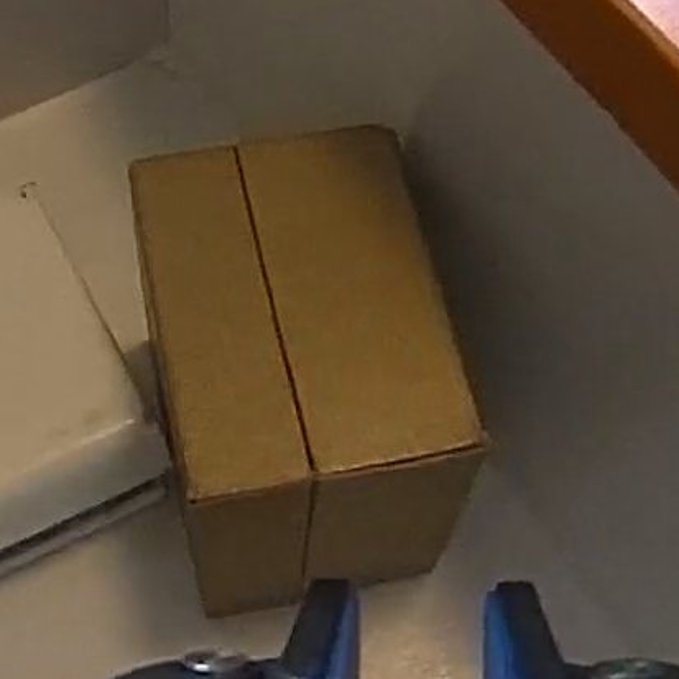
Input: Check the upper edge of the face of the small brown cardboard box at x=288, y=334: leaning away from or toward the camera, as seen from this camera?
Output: Away.
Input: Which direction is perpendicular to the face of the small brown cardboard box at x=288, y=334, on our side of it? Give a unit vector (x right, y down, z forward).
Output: (0.06, -0.49, -0.87)
